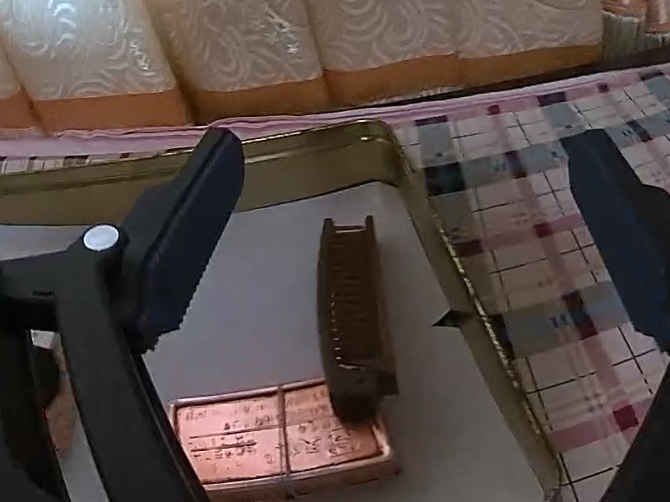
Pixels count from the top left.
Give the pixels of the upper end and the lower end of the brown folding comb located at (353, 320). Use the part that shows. (348, 216) and (360, 423)
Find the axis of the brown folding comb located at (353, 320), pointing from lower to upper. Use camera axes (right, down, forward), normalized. [0.01, -0.65, 0.76]
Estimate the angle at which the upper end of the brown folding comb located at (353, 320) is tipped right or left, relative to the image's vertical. Left by 3 deg
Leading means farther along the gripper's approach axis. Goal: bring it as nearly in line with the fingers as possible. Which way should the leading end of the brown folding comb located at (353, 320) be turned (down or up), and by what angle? Turn it up by 2 deg
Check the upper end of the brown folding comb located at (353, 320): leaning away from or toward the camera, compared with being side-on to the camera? Away
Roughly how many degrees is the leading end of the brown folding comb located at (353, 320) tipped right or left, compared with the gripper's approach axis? Left by 7 deg
